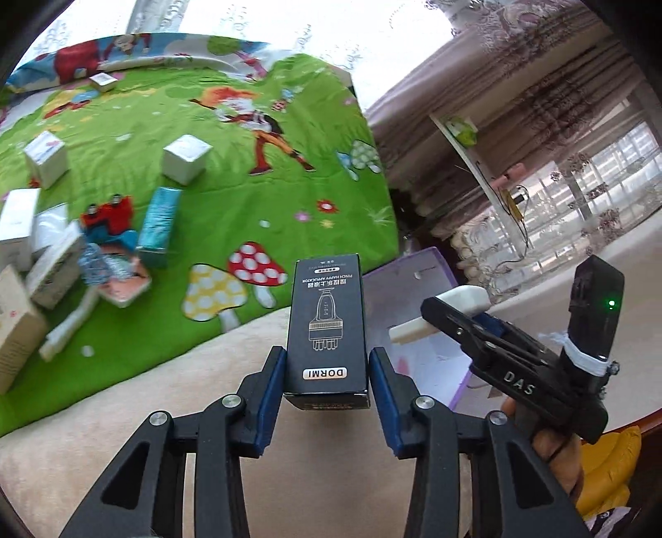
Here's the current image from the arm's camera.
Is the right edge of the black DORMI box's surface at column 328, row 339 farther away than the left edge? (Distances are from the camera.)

No

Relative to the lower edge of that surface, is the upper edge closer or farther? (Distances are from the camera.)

Farther

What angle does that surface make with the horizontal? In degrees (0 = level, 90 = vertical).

42 deg

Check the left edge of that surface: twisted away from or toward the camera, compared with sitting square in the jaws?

Away

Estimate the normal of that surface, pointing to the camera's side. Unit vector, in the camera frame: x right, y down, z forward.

(-0.16, -0.59, -0.79)

